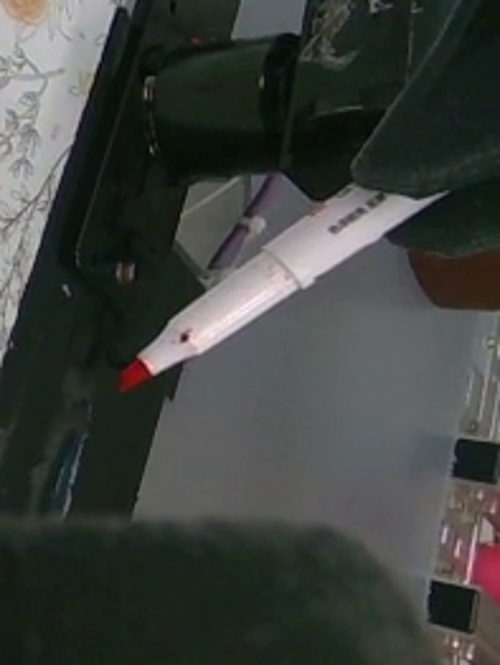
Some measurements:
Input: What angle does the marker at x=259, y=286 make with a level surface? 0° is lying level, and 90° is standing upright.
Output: 42°
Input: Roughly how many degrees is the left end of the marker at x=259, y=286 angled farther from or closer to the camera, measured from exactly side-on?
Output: 3° closer to the camera
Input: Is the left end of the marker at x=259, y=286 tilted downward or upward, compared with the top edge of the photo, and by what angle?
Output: 36° downward
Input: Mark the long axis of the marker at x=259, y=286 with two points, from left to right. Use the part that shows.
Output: x=119, y=386 and x=415, y=173
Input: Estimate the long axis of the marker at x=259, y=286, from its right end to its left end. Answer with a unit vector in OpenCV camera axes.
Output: [-0.78, 0.63, -0.01]
